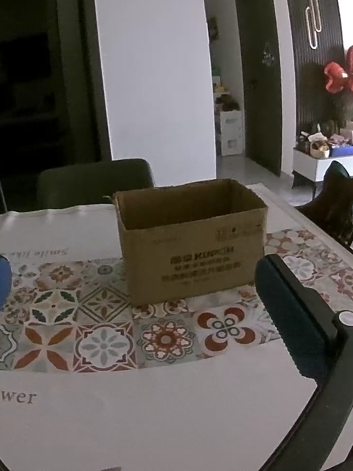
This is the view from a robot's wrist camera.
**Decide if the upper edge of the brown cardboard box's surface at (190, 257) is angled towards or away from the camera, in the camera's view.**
Towards

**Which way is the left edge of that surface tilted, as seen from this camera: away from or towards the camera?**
Towards

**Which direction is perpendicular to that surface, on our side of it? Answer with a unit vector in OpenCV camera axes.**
x=0.24, y=0.51, z=-0.83

